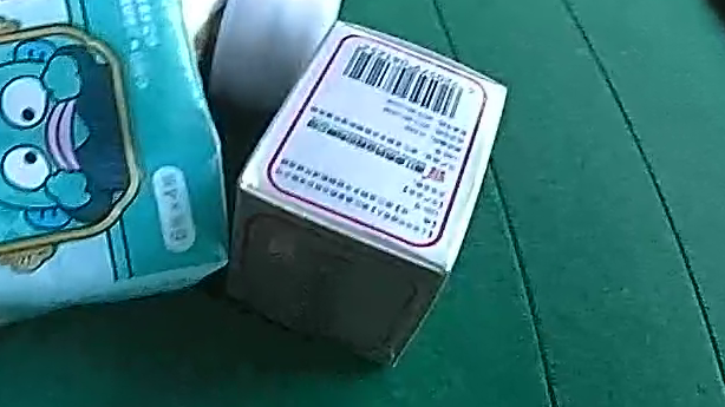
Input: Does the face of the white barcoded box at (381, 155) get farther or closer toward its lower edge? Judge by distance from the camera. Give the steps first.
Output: Normal (right, down, forward): x=0.21, y=-0.56, z=-0.80
Result: Closer.
